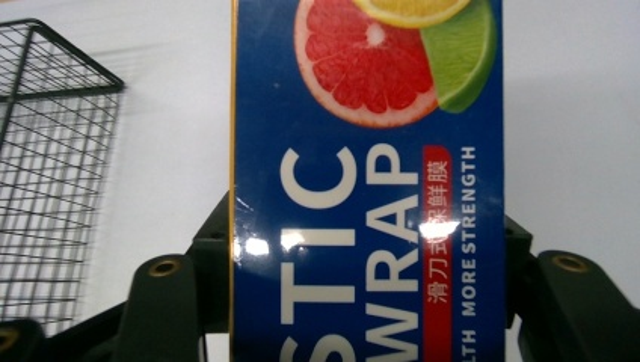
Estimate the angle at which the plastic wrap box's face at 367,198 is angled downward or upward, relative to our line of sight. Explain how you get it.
Normal (right, down, forward): x=-0.04, y=0.01, z=-1.00
Result: 3 deg down
